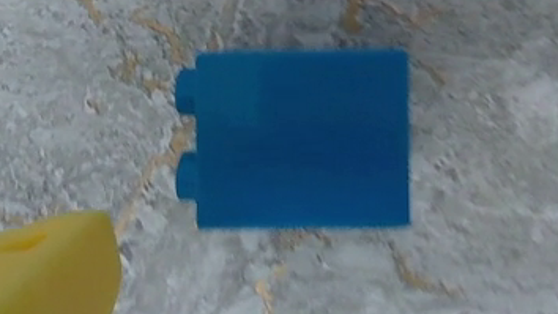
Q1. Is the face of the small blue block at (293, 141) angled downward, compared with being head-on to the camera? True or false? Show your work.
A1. Normal (right, down, forward): x=-0.10, y=0.22, z=-0.97
Result: True.

